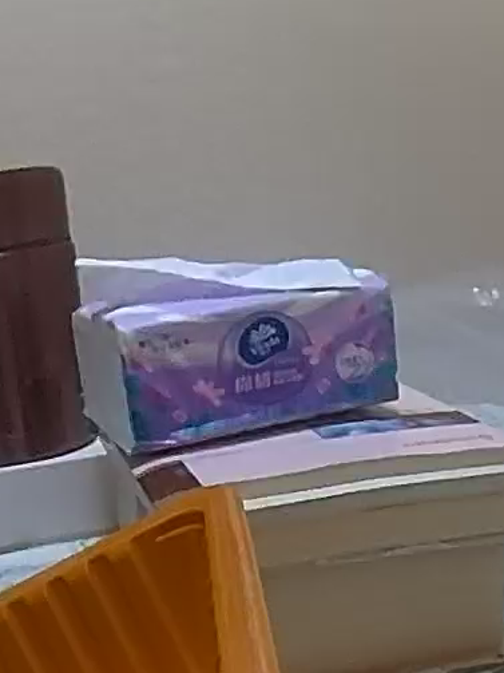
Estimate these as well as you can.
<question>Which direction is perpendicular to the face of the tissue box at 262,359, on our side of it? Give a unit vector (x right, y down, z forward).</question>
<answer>(0.37, 0.06, -0.93)</answer>
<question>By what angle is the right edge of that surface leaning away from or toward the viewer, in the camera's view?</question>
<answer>away by 22°</answer>
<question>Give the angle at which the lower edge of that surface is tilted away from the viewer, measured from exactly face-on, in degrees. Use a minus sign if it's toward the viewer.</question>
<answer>5</answer>
